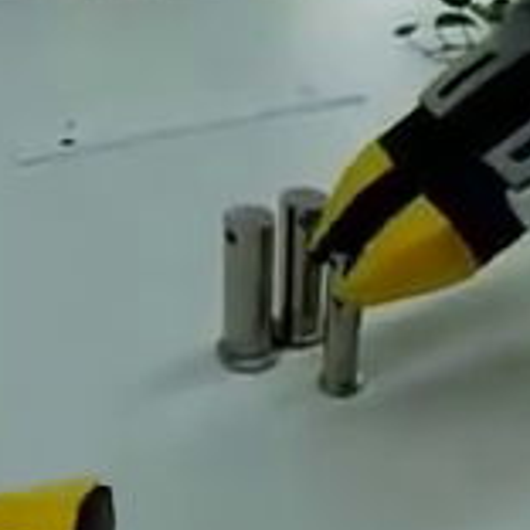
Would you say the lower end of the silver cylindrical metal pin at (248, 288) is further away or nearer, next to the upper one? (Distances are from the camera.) Further away
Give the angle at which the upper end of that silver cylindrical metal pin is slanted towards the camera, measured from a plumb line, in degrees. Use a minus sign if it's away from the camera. -1
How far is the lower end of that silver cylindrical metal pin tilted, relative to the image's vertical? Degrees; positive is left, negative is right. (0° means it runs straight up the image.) 2
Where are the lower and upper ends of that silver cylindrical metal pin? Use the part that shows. (246, 372) and (251, 205)
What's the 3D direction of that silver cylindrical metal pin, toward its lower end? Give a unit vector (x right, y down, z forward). x=-0.05, y=0.86, z=0.51
